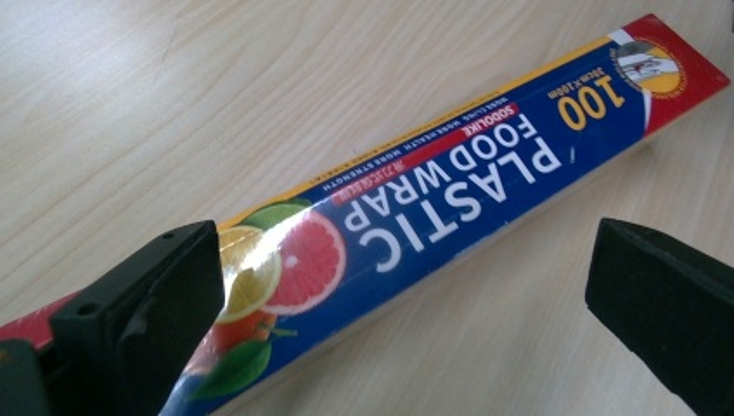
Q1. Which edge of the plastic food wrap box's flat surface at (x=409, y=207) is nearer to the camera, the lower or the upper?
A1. lower

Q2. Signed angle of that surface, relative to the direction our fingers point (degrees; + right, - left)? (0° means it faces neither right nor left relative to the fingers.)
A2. 8

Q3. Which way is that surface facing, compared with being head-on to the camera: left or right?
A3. right

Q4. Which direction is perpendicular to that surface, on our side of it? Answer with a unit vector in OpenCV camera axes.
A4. (0.11, -0.30, -0.95)

